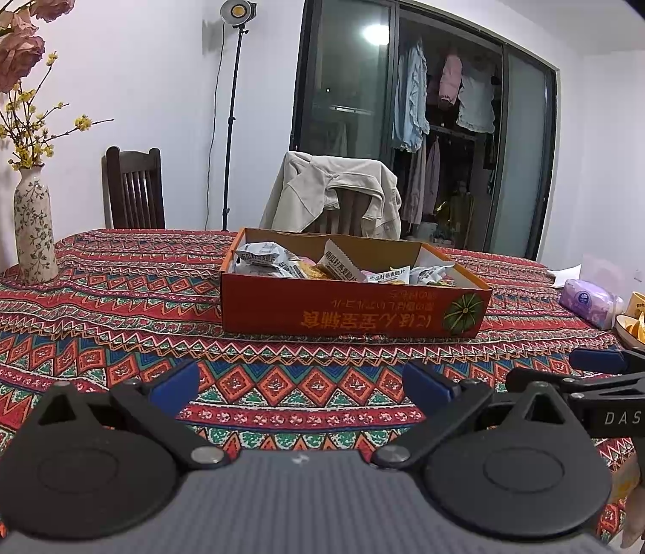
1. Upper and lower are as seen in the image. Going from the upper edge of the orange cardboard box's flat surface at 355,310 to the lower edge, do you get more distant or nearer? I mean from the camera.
more distant
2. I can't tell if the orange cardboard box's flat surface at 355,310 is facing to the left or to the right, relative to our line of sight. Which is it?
right
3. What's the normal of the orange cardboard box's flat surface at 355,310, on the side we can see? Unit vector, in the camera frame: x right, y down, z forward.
x=0.13, y=0.39, z=-0.91
